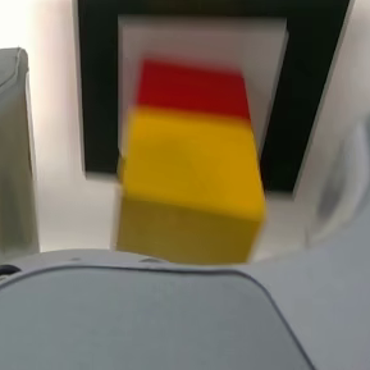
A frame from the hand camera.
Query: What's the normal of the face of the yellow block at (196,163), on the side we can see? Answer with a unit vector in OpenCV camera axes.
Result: x=0.17, y=-0.74, z=-0.65
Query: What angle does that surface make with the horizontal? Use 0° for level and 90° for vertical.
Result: 86°.
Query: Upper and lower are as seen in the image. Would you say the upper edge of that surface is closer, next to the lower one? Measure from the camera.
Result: No.
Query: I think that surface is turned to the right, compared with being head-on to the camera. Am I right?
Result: Yes.
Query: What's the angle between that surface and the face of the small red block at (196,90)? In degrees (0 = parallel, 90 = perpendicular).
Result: 1°.
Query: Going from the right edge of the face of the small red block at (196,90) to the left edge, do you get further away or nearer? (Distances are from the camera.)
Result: Nearer.
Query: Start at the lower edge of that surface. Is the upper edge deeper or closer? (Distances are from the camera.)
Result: Deeper.
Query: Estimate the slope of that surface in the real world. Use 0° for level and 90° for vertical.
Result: 86°.
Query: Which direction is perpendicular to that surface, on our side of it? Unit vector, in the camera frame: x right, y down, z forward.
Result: x=0.17, y=-0.74, z=-0.65
